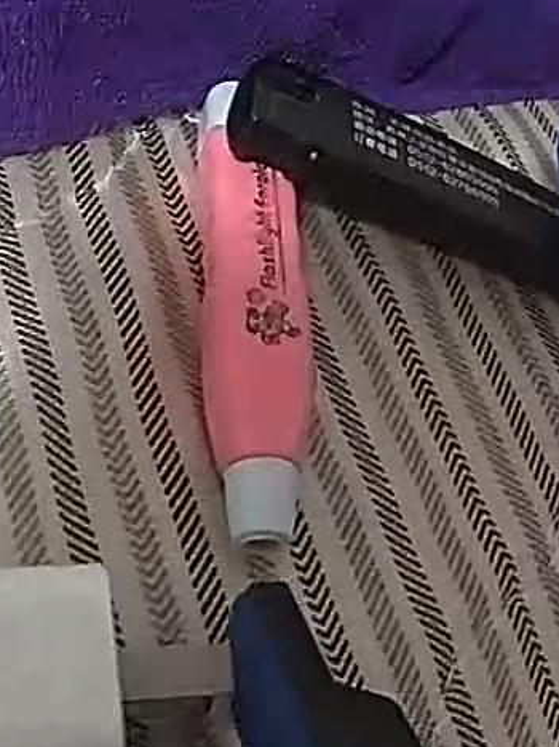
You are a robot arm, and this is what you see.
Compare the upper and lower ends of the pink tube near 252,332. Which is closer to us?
lower
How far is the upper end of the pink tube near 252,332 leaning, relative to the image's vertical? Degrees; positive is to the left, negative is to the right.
5
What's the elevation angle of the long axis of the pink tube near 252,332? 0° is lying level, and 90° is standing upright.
4°
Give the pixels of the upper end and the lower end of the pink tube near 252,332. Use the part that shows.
226,83 and 268,582
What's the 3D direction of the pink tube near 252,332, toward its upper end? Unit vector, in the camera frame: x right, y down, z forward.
(-0.08, -0.88, 0.46)
